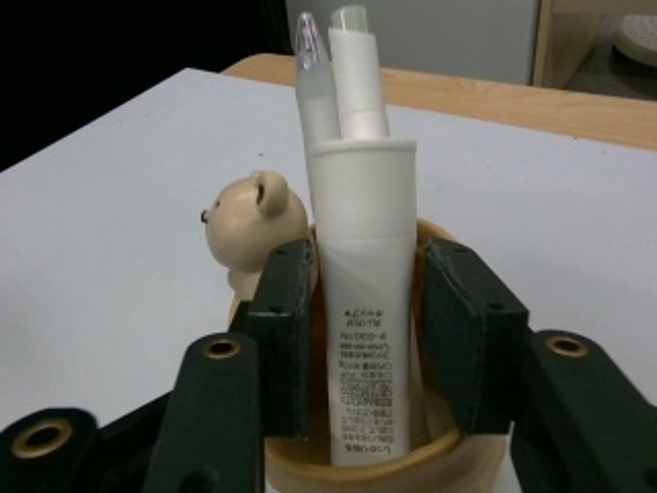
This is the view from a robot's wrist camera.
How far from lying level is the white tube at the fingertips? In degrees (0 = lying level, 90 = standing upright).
47 degrees

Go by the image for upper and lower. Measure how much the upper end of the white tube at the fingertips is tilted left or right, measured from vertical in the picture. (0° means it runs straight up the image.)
left by 2 degrees

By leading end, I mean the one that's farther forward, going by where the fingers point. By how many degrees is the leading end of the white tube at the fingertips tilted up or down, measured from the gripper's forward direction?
up by 74 degrees

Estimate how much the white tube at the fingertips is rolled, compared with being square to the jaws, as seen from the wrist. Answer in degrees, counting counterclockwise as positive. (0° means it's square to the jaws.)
2

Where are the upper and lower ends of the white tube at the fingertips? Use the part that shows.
(361, 139) and (370, 465)

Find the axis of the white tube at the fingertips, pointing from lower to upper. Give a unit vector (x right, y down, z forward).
x=-0.03, y=-1.00, z=-0.03

